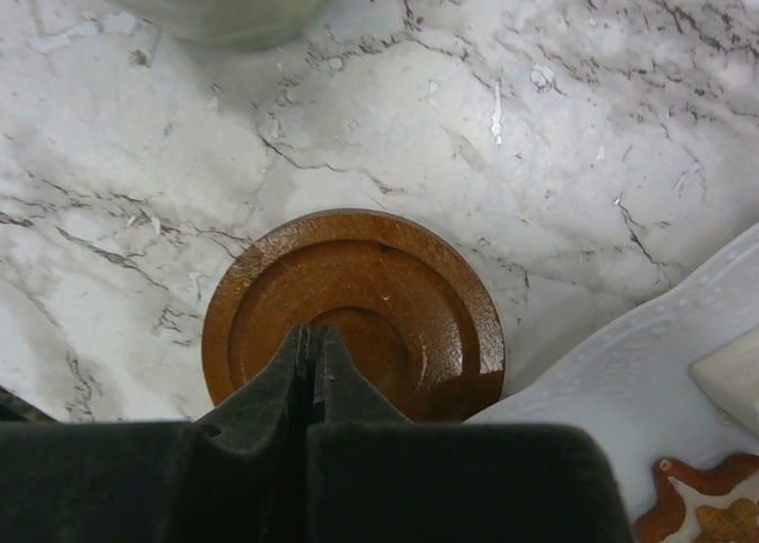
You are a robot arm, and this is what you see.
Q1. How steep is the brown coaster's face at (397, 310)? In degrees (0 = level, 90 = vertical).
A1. 2°.

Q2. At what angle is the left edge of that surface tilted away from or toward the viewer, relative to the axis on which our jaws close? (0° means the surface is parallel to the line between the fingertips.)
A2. 6° away from the viewer.

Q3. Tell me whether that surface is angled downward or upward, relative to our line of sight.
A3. Downward.

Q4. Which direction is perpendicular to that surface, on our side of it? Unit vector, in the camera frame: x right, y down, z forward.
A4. x=-0.02, y=0.21, z=-0.98

